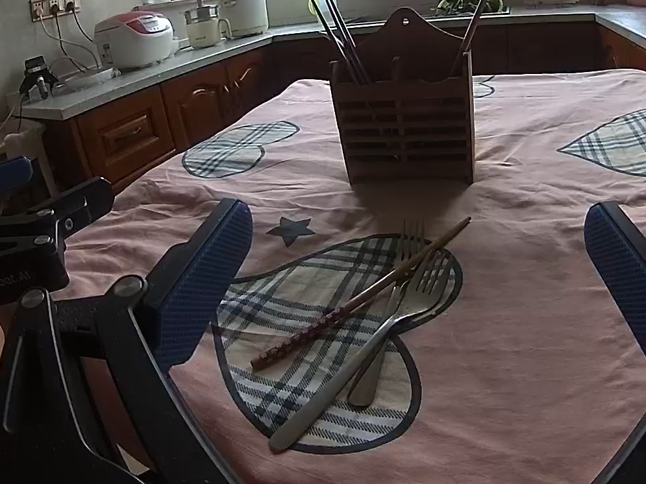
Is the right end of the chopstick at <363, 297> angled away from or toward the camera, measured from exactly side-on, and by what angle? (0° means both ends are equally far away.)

24 degrees away.

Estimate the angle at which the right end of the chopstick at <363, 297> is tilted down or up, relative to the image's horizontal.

34 degrees up.

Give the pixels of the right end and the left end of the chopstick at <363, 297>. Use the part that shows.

<470, 217> and <251, 366>

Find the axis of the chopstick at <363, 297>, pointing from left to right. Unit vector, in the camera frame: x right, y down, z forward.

x=0.80, y=-0.47, z=0.36

